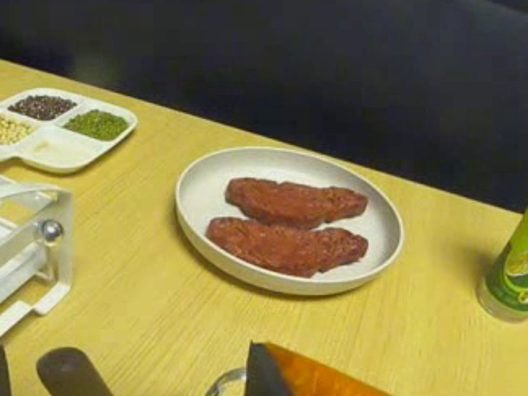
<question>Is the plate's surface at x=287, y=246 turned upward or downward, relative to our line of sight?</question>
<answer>Upward.</answer>
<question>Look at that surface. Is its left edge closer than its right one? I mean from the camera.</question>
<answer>Yes.</answer>
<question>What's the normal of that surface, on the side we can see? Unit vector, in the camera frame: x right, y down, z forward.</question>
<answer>(0.20, -0.79, -0.58)</answer>
